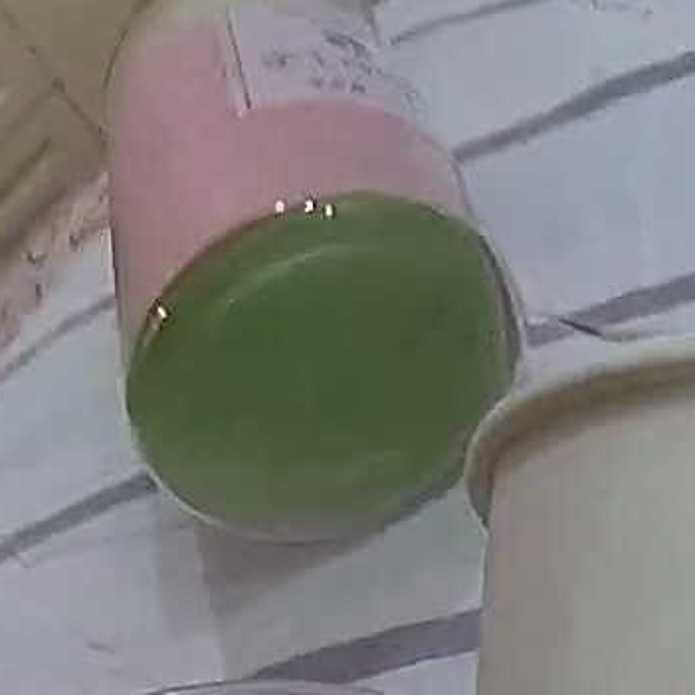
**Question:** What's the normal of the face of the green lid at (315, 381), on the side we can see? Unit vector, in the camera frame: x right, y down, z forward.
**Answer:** x=0.17, y=0.56, z=-0.81

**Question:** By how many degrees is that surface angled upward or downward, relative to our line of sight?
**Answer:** downward by 36 degrees

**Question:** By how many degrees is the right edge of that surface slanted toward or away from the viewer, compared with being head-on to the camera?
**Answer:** away from the viewer by 11 degrees

